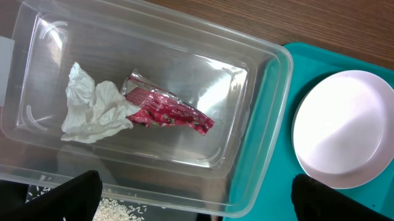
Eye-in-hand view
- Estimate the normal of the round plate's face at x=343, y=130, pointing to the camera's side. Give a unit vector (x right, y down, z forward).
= x=0.09, y=0.09, z=-0.99
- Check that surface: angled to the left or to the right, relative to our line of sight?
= To the right.
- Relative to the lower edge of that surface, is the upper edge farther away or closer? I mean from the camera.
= Closer.
